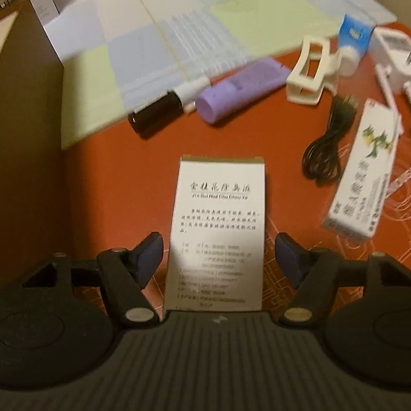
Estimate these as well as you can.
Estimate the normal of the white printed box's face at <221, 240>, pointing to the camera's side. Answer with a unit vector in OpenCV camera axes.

x=-0.09, y=-0.31, z=-0.95

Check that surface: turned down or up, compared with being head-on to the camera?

up

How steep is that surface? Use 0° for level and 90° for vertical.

1 degree

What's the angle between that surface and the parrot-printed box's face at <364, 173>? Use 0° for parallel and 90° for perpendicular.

1 degree

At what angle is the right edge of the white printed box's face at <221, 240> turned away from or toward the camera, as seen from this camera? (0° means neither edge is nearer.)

toward by 2 degrees

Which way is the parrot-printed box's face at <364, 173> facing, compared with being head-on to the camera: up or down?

up

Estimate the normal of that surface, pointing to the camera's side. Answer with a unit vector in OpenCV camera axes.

x=-0.10, y=-0.32, z=-0.94

